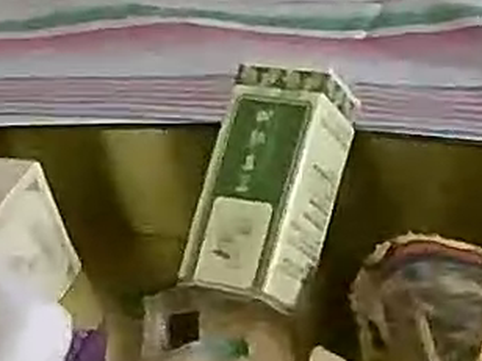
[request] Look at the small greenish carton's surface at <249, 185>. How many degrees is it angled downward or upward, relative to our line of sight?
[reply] 21 degrees upward.
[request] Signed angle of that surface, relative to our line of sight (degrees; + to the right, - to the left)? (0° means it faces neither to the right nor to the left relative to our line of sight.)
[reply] -24
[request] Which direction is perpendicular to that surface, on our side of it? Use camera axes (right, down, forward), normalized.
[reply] [-0.38, -0.34, -0.86]
